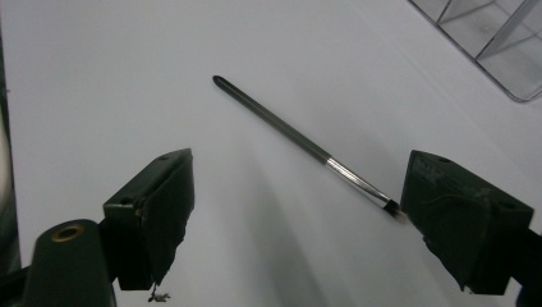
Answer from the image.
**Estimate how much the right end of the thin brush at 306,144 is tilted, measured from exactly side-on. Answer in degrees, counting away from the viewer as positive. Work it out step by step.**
Ends: right 405,216; left 214,77
Axis, left to right (right, down, forward): x=0.75, y=0.59, z=-0.30
Result: -15

